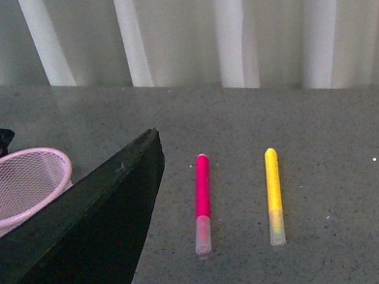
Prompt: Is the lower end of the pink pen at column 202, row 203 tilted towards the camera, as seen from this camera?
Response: yes

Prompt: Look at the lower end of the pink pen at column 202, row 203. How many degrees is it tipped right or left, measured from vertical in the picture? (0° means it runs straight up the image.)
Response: 1 degree right

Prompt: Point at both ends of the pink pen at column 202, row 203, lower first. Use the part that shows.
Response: column 204, row 256 and column 201, row 154

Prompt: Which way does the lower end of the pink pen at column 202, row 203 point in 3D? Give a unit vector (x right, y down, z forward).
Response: [0.00, 0.67, -0.74]

